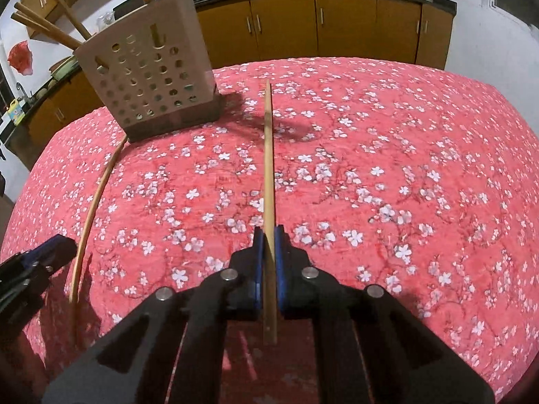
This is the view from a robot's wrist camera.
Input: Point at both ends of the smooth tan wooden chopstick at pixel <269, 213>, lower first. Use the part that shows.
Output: <270, 344> and <268, 80>
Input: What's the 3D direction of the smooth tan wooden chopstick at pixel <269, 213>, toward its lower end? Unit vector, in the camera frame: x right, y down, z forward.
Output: [0.01, 0.84, -0.54]
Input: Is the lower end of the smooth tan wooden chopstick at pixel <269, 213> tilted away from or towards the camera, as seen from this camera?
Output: towards
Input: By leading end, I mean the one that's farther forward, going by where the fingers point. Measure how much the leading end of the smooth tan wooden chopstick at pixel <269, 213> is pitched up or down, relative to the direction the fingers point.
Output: 37 degrees up
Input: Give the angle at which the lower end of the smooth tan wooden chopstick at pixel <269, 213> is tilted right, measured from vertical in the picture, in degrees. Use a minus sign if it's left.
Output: 1
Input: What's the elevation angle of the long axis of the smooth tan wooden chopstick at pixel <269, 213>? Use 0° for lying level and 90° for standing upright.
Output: 1 degree
